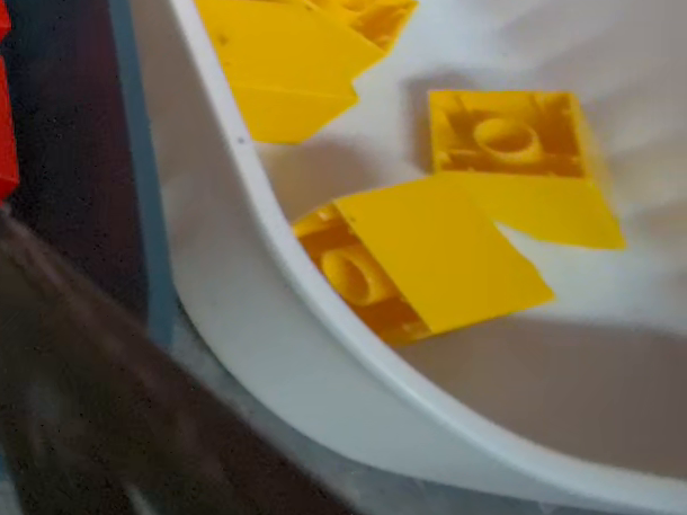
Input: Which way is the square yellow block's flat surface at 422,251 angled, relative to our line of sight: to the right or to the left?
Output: Right.
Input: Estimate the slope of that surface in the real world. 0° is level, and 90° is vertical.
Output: 1 degree.
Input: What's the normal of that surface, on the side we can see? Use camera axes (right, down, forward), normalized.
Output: [0.57, -0.38, -0.72]
